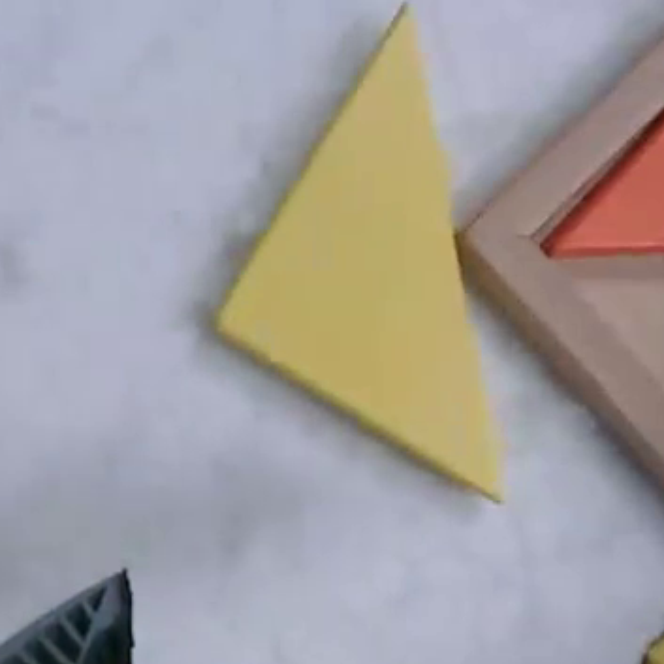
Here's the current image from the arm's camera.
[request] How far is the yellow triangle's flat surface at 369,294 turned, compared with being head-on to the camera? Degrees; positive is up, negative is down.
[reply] 7
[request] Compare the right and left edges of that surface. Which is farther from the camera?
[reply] right
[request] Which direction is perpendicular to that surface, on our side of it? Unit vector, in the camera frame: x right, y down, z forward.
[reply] (0.23, -0.07, -0.97)
